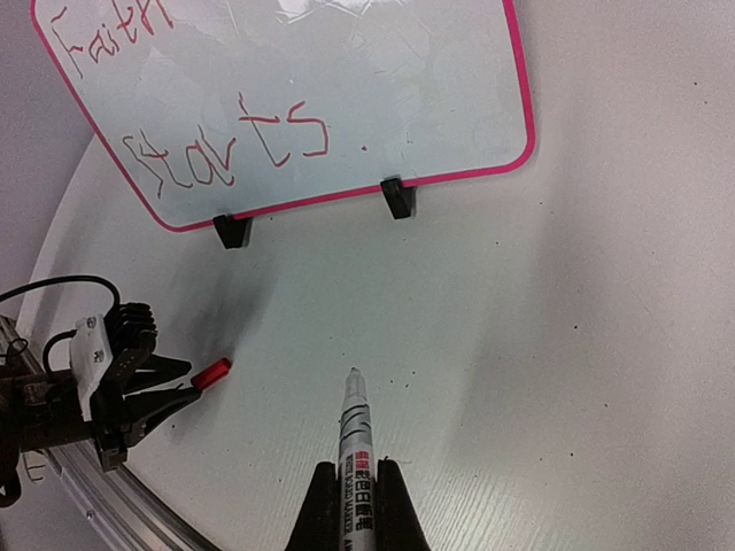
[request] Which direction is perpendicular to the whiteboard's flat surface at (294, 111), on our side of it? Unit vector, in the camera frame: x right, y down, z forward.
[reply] [-0.18, 0.75, -0.64]
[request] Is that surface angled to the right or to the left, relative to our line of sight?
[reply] to the left
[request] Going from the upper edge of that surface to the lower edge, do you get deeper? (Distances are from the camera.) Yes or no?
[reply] yes
